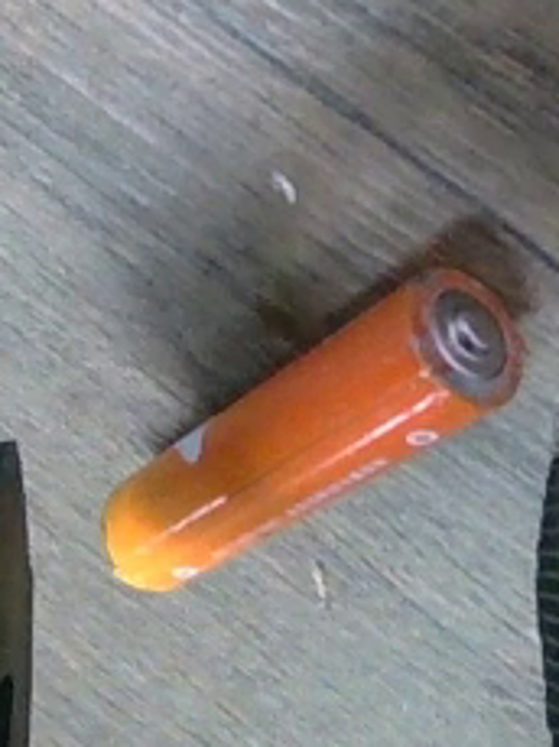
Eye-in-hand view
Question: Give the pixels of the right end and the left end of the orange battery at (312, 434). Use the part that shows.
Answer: (507, 316) and (107, 557)

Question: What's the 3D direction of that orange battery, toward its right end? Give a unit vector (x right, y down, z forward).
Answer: [0.58, -0.38, -0.72]

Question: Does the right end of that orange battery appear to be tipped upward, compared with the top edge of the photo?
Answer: yes

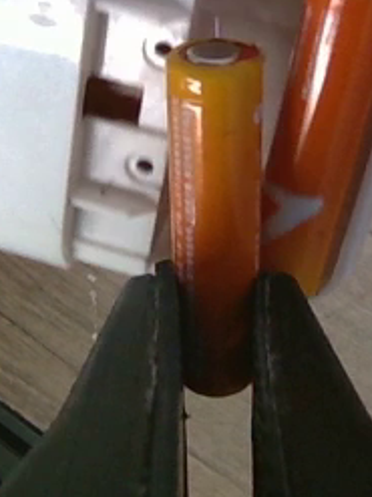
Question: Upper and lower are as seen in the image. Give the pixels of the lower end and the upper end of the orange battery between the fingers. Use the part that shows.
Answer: (214, 395) and (217, 39)

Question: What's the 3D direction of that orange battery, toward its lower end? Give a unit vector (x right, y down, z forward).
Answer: [0.01, 0.84, 0.55]

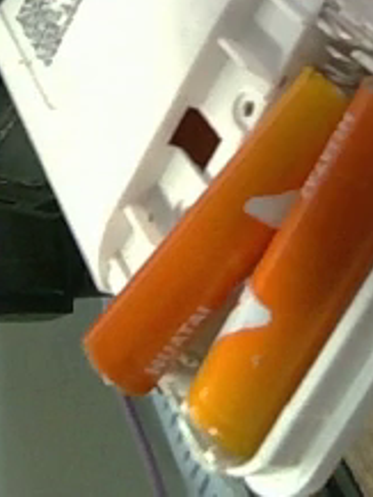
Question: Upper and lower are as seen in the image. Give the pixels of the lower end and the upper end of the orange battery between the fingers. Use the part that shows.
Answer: (109, 382) and (331, 83)

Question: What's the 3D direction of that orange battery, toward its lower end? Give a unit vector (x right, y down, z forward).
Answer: [-0.60, 0.77, 0.24]

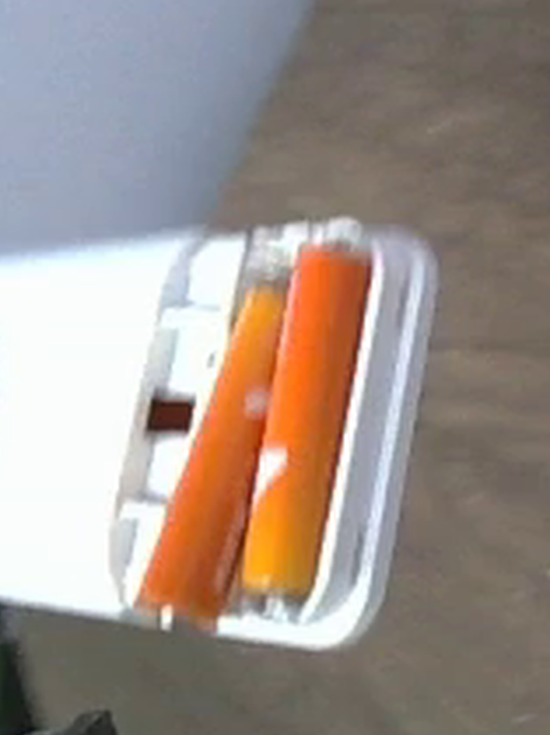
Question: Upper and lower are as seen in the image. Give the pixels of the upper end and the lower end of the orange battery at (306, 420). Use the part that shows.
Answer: (336, 246) and (276, 598)

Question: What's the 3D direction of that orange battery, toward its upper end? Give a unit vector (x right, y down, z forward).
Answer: [0.16, -0.98, 0.10]

